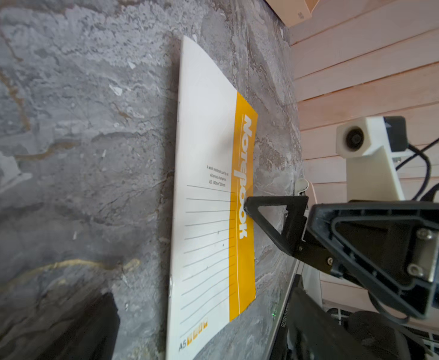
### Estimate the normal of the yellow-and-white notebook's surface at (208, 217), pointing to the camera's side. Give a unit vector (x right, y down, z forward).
[0.86, -0.01, -0.52]

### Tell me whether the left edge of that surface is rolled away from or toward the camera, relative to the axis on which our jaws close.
toward the camera

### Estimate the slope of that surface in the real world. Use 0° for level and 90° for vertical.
3 degrees

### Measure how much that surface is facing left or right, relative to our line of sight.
right by 56 degrees

